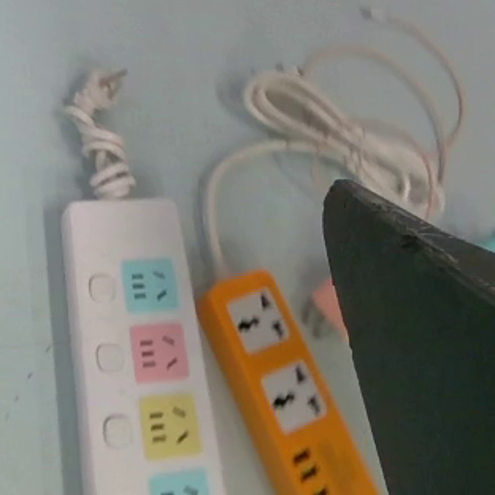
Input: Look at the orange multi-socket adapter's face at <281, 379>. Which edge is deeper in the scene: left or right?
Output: right
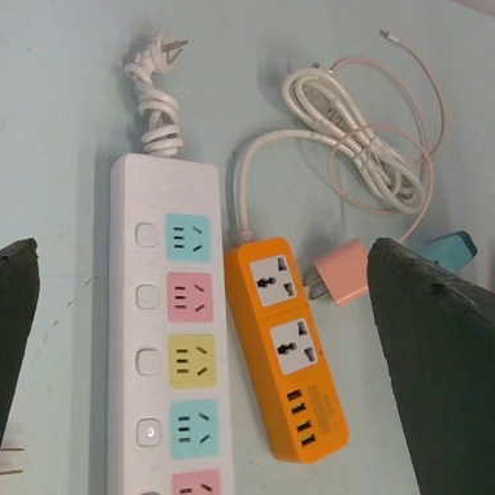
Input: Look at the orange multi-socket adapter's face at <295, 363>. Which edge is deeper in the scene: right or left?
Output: right
